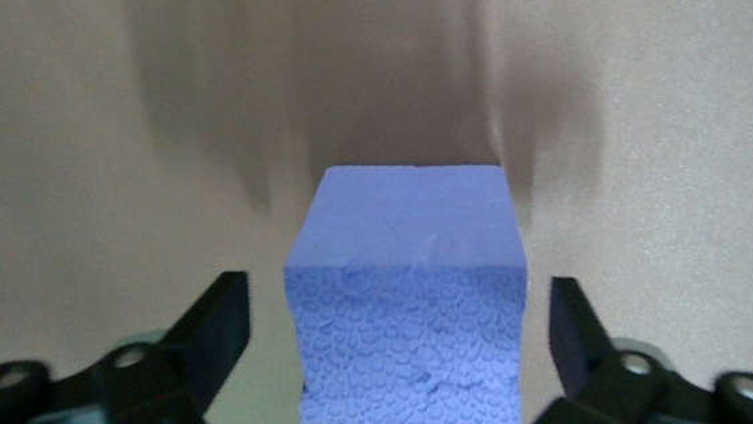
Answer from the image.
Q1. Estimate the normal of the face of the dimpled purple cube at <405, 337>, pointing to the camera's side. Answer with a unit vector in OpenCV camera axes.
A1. (-0.16, 0.39, -0.91)

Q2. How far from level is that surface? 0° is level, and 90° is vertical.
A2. 7°.

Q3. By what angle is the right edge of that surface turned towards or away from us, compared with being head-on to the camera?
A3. Towards by 7°.

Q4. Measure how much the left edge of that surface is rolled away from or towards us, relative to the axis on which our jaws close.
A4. Away by 3°.

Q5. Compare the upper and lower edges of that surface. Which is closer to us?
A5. Upper.

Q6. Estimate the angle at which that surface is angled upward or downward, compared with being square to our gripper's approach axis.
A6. Down by 7°.

